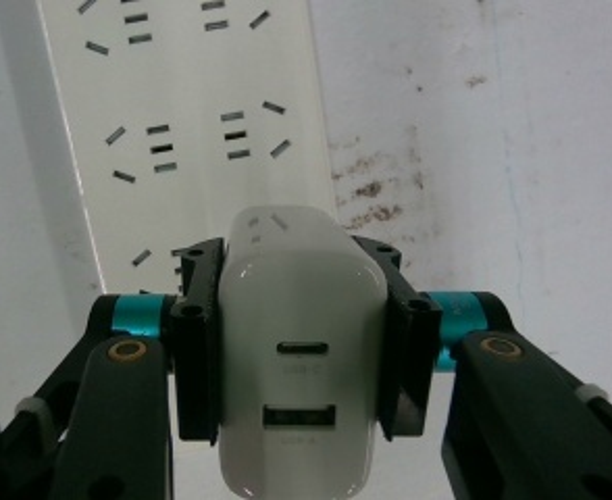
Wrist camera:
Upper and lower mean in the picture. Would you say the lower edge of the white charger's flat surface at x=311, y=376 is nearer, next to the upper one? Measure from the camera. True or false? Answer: False.
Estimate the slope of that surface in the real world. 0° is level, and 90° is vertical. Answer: 3°.
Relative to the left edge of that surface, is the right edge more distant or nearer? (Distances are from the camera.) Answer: More distant.
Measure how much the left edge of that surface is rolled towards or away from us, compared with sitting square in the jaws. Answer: Towards us by 1°.
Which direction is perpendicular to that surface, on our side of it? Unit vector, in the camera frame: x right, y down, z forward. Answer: (0.17, 0.21, -0.96)
